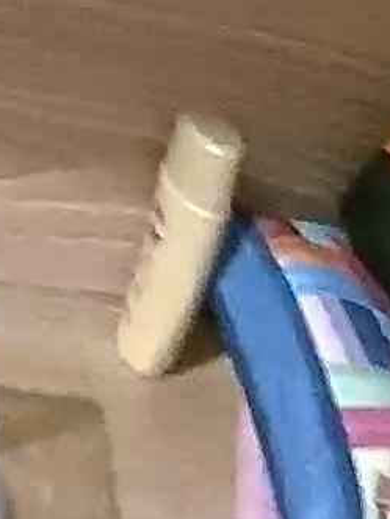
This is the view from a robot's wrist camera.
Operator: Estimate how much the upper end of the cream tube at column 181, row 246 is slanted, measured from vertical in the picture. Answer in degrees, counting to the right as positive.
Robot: 16
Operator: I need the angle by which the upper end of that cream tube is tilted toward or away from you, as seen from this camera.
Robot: Toward me by 28°.
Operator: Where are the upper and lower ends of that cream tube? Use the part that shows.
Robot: column 215, row 116 and column 139, row 374
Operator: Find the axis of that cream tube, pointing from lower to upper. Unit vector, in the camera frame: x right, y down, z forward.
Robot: [0.30, -0.83, -0.47]
